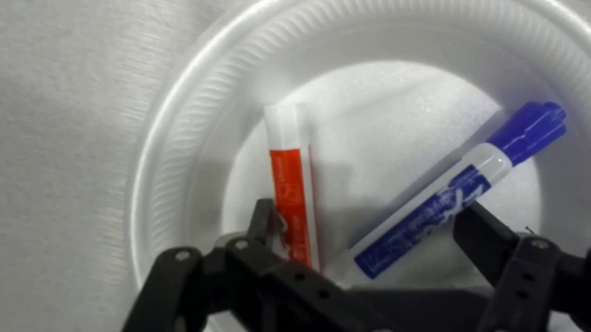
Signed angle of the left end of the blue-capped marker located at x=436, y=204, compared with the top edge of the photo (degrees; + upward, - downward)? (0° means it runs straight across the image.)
-39

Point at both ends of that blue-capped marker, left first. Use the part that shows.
x=334, y=286 and x=559, y=105

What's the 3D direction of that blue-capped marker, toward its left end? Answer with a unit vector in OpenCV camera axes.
[-0.70, 0.67, 0.25]

